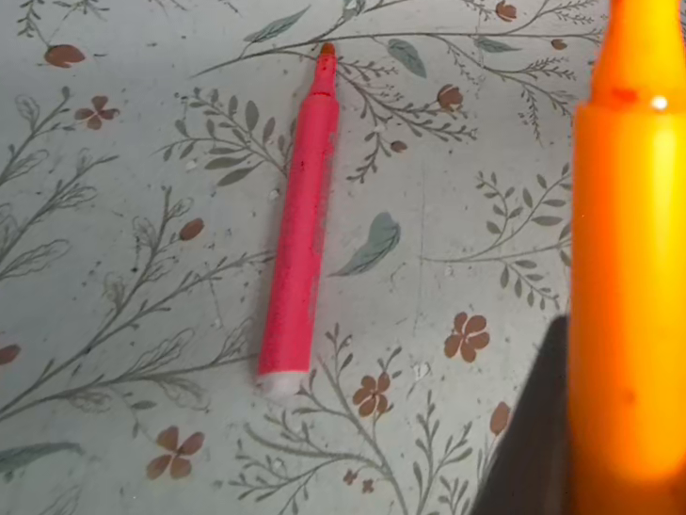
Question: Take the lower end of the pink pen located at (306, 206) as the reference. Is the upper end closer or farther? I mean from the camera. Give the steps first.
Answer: Ends: upper (327, 43); lower (283, 394)
Axis, lower to upper (right, down, forward): (0.03, -0.97, 0.24)
Result: farther

